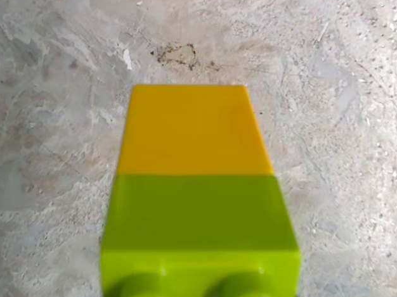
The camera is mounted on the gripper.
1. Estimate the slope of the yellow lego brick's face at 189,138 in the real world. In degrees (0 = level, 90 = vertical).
72°
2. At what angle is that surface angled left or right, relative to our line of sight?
0°
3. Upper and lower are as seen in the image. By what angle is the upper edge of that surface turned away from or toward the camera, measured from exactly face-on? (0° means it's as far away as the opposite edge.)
away by 59°
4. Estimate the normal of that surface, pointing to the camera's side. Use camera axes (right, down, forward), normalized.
[0.01, -0.84, -0.54]
